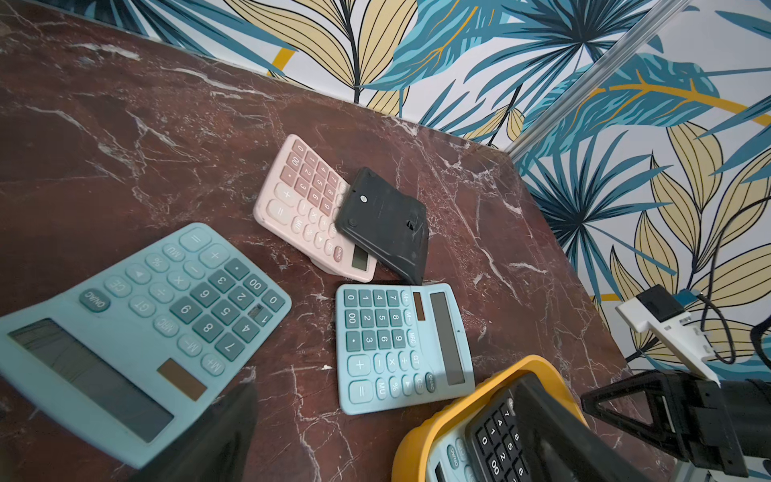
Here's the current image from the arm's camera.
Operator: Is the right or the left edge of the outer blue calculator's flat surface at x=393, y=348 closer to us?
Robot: left
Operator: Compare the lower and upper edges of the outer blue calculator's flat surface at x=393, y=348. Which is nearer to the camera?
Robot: lower
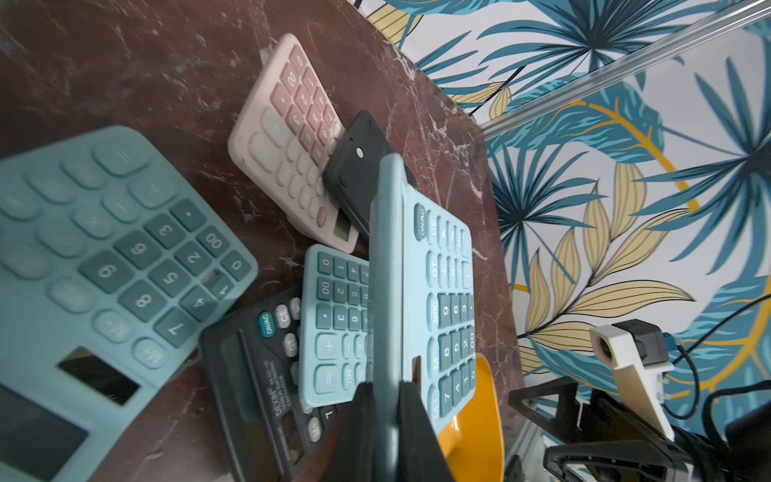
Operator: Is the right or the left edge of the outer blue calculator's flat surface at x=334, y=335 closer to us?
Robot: left
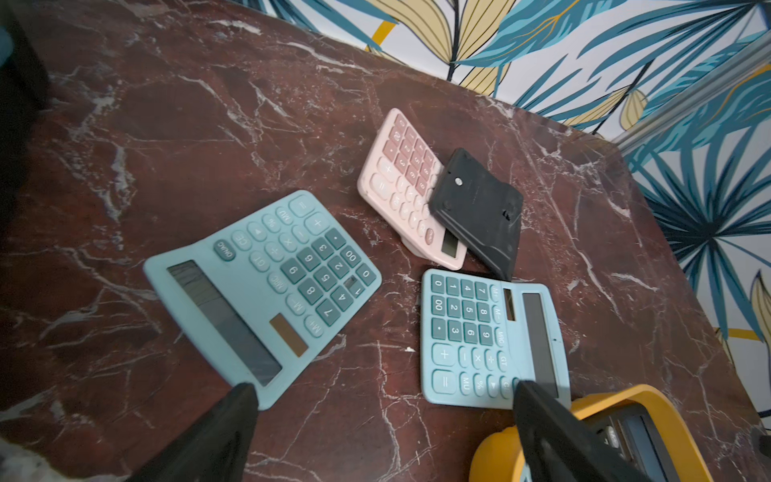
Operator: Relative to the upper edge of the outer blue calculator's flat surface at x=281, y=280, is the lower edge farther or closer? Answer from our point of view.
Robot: closer
